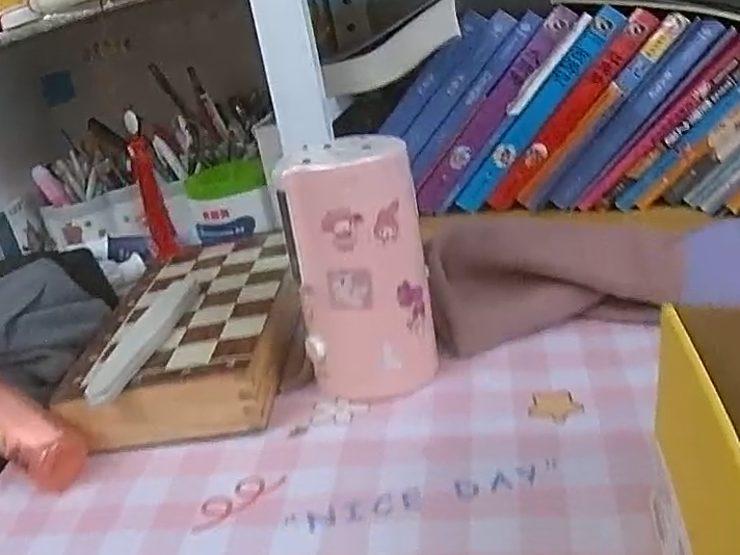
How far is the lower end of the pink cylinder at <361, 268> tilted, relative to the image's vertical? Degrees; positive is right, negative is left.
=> 8
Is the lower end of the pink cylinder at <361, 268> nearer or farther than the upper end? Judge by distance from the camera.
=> Farther
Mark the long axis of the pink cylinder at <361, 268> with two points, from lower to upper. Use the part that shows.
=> <379, 399> and <342, 139>
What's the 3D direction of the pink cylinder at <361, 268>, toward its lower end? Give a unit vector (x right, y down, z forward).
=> x=0.12, y=0.93, z=0.35
